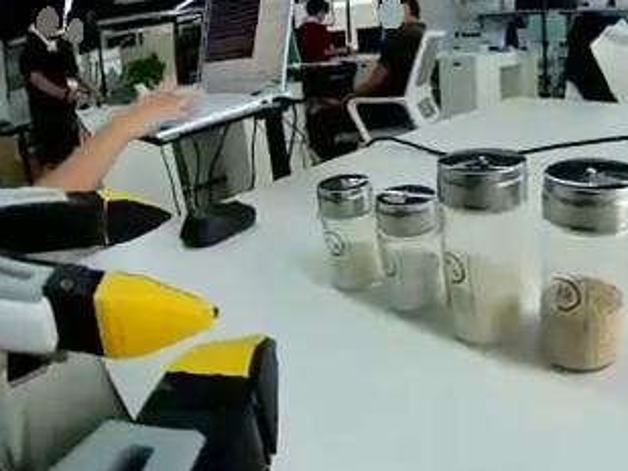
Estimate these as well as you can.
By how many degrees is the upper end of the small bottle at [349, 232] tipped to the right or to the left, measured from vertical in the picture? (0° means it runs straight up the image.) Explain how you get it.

Ends: upper [341, 174]; lower [360, 290]
Result: Left by 10 degrees

